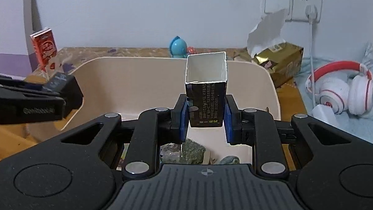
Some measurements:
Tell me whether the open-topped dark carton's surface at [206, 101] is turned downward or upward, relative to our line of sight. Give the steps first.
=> Normal (right, down, forward): x=-0.08, y=0.63, z=-0.77
Result: down
